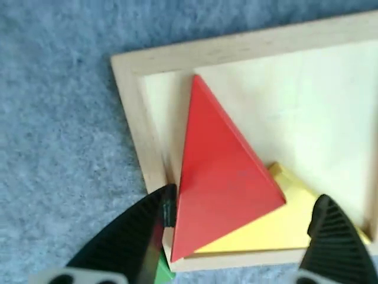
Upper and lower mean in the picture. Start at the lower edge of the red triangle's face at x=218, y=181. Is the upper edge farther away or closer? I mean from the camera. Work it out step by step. Normal (right, down, forward): [-0.20, 0.35, -0.92]
Result: closer
